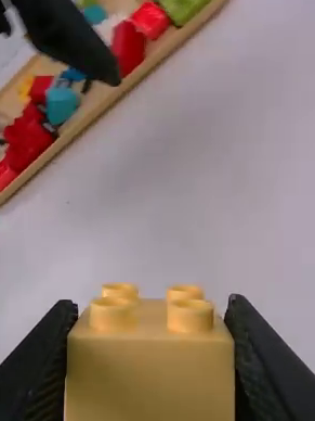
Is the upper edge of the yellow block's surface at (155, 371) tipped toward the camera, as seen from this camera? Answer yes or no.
Yes
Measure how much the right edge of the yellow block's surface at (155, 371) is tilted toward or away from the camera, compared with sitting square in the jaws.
1° toward
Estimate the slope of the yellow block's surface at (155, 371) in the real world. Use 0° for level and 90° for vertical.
52°
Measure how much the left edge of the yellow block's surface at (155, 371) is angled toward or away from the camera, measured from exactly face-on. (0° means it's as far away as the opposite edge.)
1° away
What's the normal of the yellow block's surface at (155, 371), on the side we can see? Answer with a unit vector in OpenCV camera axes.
[0.00, 0.13, -0.99]
